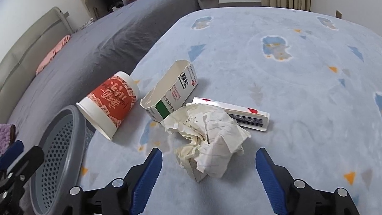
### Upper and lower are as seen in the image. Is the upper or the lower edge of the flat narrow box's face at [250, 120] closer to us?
Upper.

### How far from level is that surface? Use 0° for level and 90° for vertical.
81 degrees.

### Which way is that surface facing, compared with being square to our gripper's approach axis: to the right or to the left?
Left.

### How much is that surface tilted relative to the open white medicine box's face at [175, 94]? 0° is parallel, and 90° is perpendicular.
85 degrees.

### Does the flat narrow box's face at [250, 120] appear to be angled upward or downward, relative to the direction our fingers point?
Down.

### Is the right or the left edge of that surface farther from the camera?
Left.

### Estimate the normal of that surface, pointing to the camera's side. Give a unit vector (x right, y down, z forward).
(-0.47, 0.67, -0.58)

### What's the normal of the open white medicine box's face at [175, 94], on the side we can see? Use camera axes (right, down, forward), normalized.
(0.79, 0.20, -0.58)

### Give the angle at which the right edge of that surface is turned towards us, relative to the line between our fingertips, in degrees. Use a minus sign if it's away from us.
-58

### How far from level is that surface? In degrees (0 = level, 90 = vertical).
84 degrees.

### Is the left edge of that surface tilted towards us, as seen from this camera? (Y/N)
Y

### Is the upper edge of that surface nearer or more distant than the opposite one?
Nearer.

